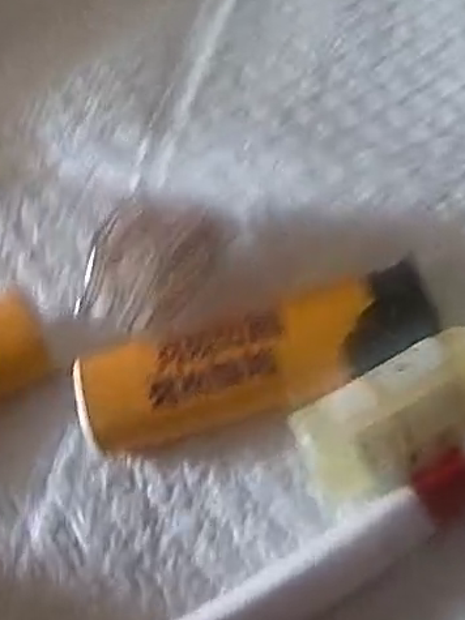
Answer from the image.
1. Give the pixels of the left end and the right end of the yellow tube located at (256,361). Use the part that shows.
(80,421) and (429,292)
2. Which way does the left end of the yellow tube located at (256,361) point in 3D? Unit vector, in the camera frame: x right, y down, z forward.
x=-0.93, y=0.35, z=0.03
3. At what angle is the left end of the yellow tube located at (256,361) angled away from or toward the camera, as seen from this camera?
Away by 1 deg
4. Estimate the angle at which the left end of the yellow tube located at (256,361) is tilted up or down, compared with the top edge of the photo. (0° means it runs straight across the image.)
Down by 20 deg
